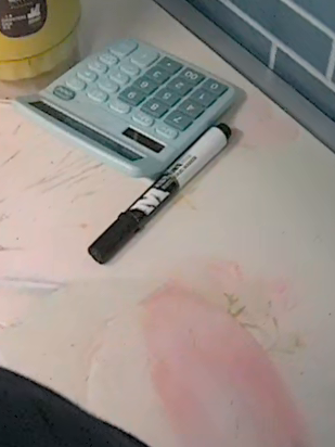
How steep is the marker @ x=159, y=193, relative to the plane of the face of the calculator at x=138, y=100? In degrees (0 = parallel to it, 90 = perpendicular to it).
8°
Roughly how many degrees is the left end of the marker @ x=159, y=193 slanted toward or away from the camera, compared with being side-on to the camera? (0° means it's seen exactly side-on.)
26° toward the camera
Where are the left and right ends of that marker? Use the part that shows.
x=92, y=259 and x=227, y=127
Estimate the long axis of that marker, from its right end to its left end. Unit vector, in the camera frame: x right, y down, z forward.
(-0.66, 0.62, -0.42)
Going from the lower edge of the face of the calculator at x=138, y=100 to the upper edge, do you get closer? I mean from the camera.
No
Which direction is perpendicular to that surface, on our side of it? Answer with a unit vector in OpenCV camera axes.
(0.05, -0.67, -0.74)
